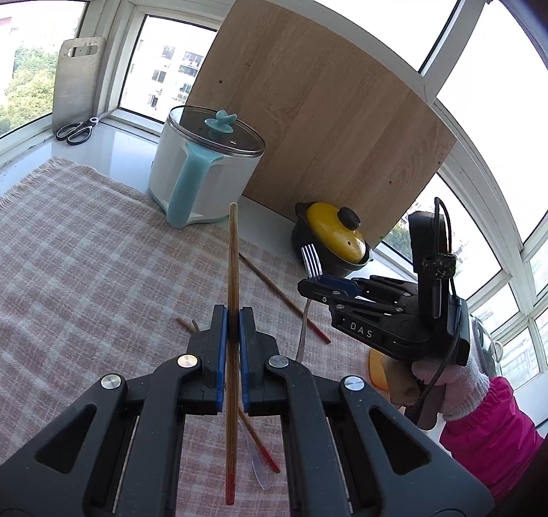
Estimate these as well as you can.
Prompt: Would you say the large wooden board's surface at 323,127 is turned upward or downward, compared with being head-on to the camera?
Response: Downward.

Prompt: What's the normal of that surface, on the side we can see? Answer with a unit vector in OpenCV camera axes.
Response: [-0.04, 0.62, -0.78]

